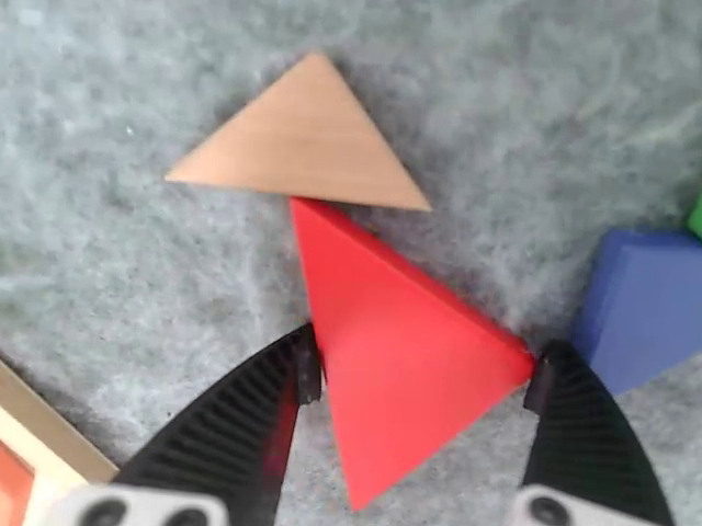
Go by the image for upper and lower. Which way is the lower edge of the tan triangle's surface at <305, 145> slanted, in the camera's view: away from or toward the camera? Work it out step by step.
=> Normal (right, down, forward): (-0.03, 0.51, -0.86)
Result: Away.
